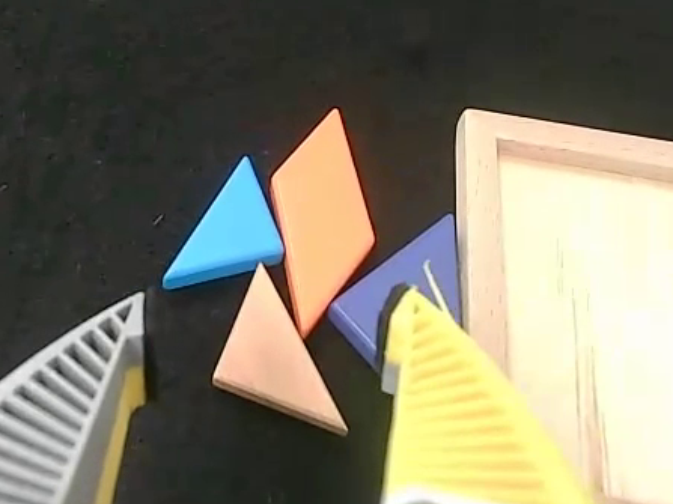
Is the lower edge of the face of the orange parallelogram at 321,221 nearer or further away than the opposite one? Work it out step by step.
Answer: Normal (right, down, forward): (0.21, -0.41, -0.89)
Result: nearer
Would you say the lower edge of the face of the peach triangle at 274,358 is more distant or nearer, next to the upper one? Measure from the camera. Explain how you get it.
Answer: Normal (right, down, forward): (0.21, -0.37, -0.91)
Result: nearer
